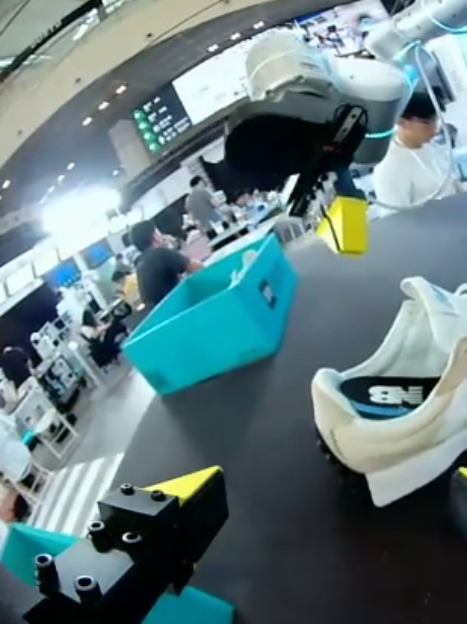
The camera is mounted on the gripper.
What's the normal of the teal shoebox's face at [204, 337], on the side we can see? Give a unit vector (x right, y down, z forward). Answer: [-0.24, 0.46, -0.85]
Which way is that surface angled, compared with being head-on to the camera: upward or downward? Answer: down
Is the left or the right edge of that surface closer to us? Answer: right
